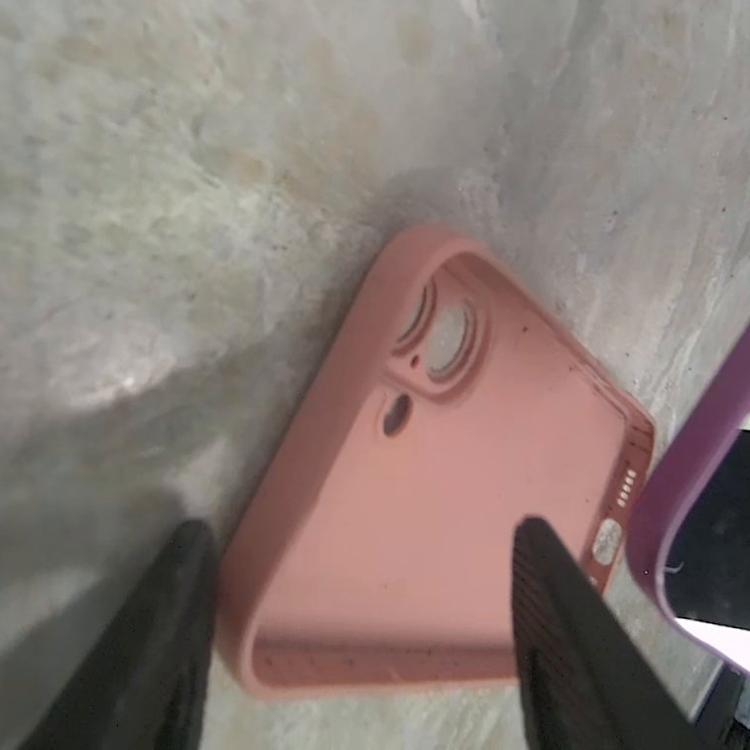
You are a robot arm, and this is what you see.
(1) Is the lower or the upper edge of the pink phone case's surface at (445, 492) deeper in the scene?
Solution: lower
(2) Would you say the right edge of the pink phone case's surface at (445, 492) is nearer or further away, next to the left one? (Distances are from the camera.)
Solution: further away
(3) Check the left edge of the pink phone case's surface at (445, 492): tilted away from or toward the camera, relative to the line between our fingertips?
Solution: toward
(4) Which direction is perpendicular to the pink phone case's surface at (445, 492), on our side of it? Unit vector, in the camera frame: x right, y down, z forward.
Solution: x=0.70, y=0.37, z=-0.60
